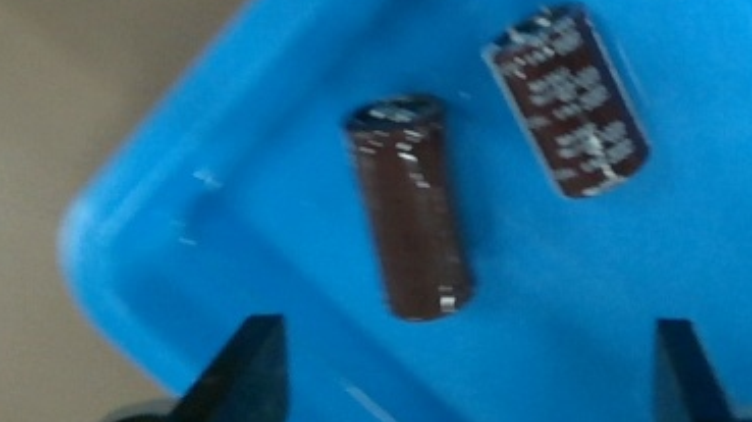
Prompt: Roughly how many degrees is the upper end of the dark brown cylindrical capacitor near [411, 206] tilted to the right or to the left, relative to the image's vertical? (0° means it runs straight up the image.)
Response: 9° left

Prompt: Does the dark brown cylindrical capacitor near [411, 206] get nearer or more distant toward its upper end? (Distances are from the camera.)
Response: nearer

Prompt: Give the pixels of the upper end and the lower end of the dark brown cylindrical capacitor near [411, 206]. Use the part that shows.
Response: [393, 97] and [430, 319]

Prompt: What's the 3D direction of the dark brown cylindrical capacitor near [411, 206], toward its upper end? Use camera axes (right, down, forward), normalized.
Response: [-0.17, -0.89, -0.42]

